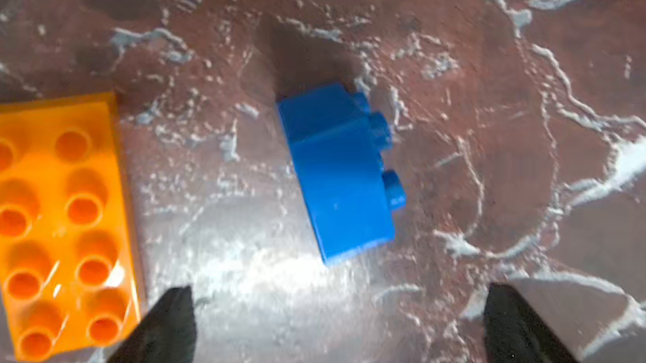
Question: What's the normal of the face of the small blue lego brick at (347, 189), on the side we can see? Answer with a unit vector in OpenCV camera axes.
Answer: (0.18, 0.44, -0.88)

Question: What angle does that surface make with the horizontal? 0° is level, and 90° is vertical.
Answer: 1 degree

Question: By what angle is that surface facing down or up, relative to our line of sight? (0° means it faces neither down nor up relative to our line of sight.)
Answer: down by 28 degrees

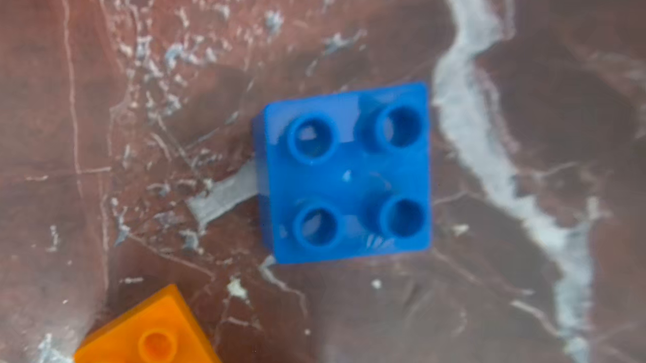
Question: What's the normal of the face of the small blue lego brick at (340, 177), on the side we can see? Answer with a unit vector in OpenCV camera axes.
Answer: (0.33, 0.04, -0.94)

